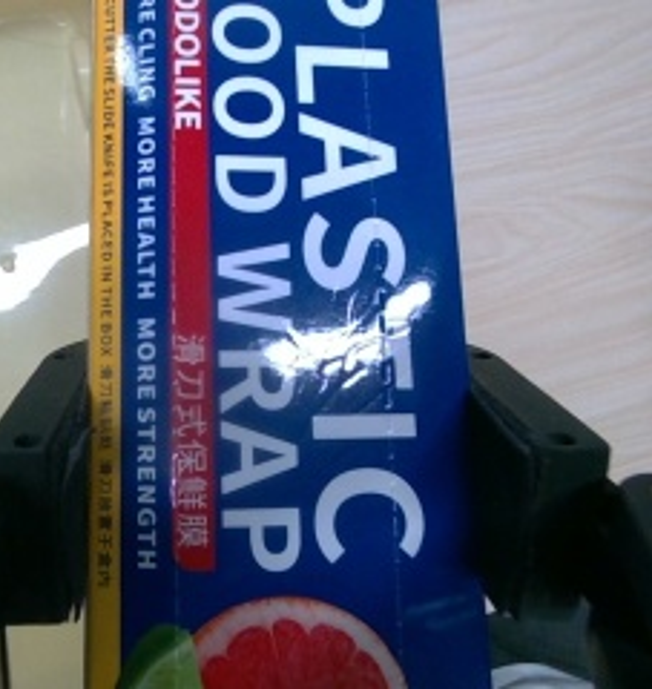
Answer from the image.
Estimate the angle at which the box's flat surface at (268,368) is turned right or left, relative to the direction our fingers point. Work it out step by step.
Normal (right, down, forward): [0.25, -0.19, -0.95]
Fingers: [-0.18, -0.30, 0.94]
Result: Right by 4°.

